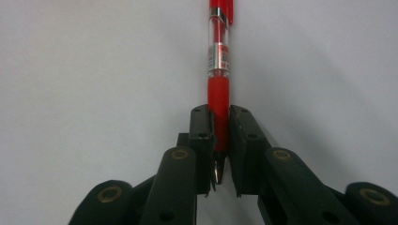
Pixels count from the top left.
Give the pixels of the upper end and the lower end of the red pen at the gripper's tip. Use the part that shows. column 216, row 0 and column 221, row 184
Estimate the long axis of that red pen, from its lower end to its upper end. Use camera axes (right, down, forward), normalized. (-0.02, -1.00, 0.07)
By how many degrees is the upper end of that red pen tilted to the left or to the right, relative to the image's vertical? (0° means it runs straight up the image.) Left by 2 degrees.
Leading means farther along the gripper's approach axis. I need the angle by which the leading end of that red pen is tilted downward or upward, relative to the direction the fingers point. Up by 68 degrees.
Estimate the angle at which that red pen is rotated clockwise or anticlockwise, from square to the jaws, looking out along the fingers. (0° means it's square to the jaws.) Anticlockwise by 2 degrees.
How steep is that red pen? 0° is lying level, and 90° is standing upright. 7 degrees.
